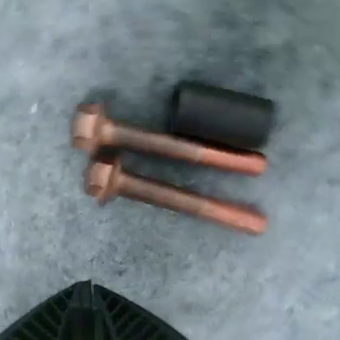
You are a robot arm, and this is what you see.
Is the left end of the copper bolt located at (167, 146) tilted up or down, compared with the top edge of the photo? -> Up
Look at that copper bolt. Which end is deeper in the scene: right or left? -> Right
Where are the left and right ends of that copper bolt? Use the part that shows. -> (73, 125) and (266, 169)
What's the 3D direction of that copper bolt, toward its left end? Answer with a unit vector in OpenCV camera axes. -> x=-0.92, y=-0.21, z=-0.34
